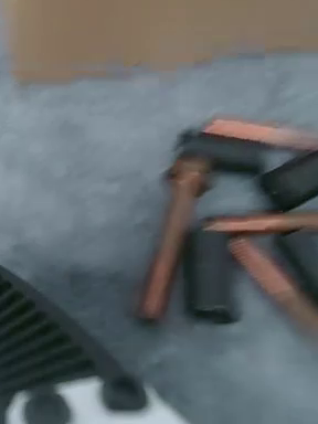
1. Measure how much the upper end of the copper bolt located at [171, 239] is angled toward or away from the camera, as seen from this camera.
Away by 26 deg
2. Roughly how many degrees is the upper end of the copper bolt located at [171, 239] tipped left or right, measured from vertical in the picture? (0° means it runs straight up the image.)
Right by 16 deg
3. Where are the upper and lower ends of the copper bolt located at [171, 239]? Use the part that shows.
[194, 158] and [148, 321]
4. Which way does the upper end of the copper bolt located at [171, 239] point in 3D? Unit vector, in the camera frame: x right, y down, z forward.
[0.25, -0.84, 0.47]
